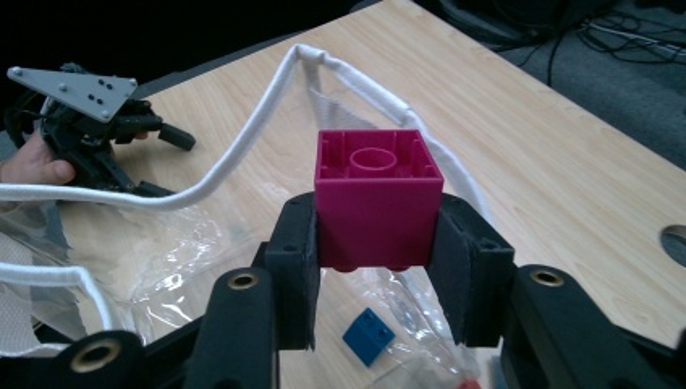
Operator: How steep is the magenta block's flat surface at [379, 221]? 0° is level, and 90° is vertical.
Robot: 61 deg
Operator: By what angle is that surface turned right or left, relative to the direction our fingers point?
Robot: 1 deg left
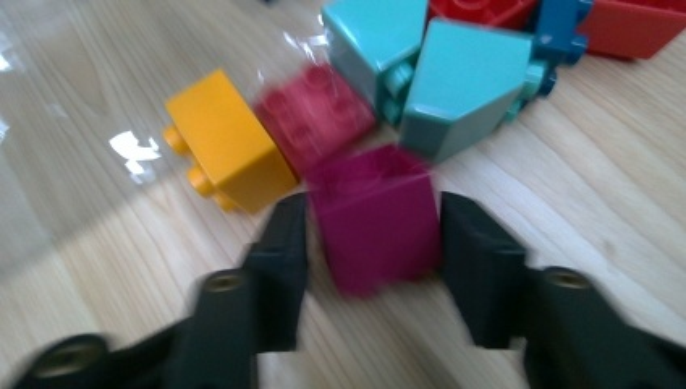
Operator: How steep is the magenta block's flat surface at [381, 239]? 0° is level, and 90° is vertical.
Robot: 35 deg
